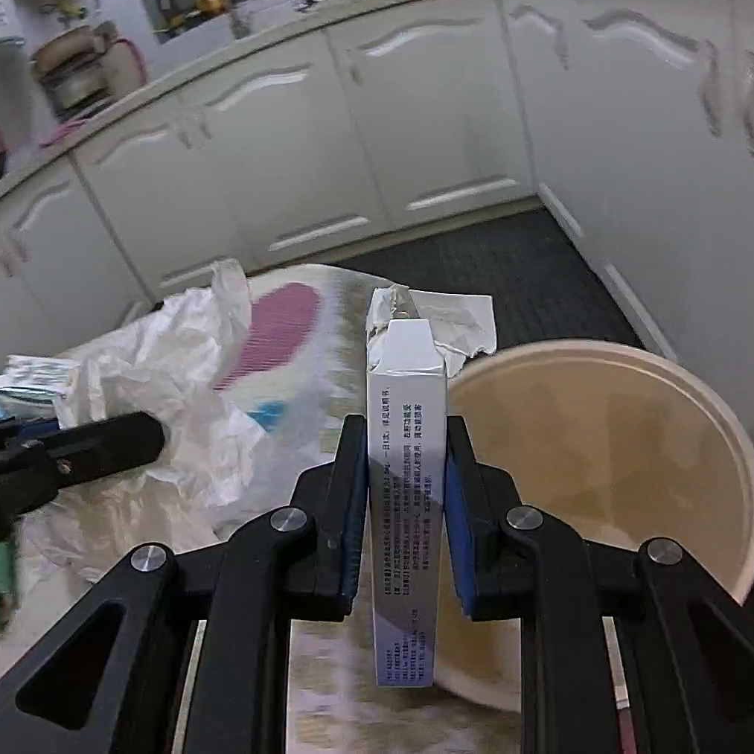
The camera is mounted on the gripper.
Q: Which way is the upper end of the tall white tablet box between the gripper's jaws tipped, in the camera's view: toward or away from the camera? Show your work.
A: Ends: upper <410, 316>; lower <400, 687>
Axis, lower to upper (right, down, forward): x=0.01, y=-0.98, z=-0.20
Result: Toward
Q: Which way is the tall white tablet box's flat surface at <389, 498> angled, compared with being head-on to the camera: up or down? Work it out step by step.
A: Normal (right, down, forward): x=-0.04, y=0.21, z=-0.98
Result: Down
